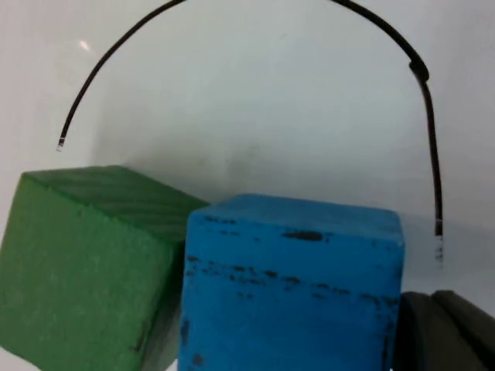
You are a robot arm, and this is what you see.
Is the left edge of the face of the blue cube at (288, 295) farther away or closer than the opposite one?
Farther away
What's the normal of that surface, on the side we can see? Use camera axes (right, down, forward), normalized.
[-0.30, 0.01, -0.95]
